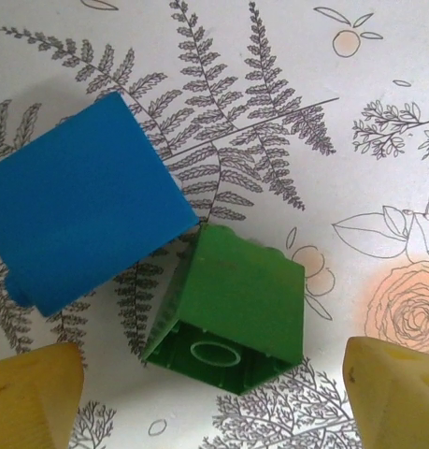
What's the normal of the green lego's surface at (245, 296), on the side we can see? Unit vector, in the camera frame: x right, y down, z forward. x=0.39, y=-0.57, z=-0.72
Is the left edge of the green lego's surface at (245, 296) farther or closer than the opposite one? Closer.
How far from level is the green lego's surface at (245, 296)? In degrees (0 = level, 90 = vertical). 45°.
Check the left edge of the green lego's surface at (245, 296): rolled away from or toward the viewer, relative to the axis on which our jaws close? Toward.
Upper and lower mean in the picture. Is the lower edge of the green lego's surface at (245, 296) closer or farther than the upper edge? Closer.
